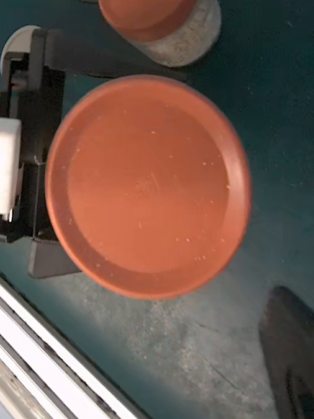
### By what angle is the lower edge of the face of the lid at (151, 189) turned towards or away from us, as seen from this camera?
10 deg away from us

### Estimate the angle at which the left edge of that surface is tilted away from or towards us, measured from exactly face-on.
1 deg away from us

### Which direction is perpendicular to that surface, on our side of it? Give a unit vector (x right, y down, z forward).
(-0.01, 0.22, -0.98)

